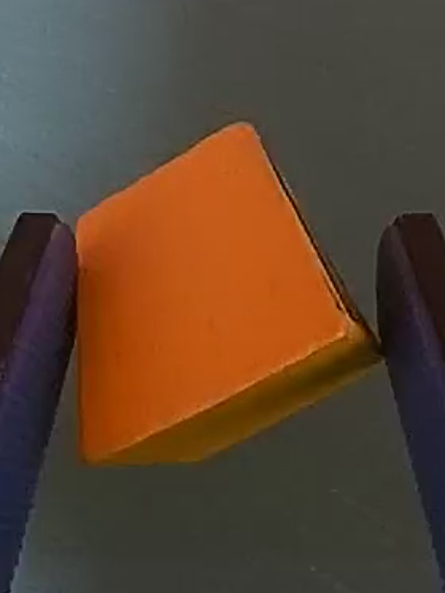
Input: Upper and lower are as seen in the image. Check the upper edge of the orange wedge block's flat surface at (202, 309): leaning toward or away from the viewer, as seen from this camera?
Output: away
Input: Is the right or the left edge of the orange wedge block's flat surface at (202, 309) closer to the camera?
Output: right
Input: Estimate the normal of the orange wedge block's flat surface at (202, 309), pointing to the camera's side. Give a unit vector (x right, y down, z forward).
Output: x=-0.51, y=-0.52, z=-0.69
